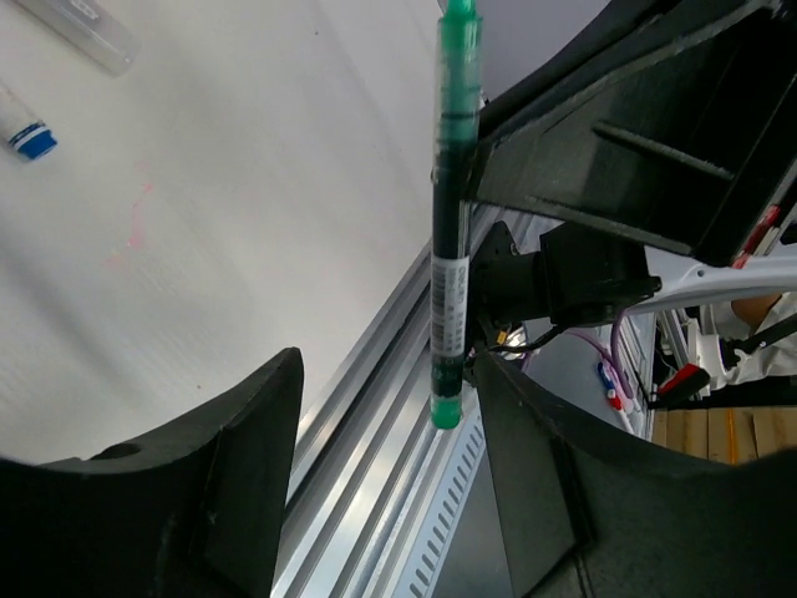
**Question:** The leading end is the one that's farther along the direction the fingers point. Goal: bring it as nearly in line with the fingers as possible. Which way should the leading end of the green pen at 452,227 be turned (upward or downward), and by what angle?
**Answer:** turn it 71 degrees downward

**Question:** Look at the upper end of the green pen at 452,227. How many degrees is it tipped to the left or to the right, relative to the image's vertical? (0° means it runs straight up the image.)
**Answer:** 2 degrees to the right

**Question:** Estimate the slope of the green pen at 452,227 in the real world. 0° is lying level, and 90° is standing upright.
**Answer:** 27 degrees

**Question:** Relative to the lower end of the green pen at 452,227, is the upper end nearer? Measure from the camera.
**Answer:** yep

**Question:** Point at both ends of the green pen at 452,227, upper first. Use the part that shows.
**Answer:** 461,0 and 443,429

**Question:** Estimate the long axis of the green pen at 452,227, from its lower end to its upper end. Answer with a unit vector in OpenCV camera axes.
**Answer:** [-0.02, -0.87, -0.50]

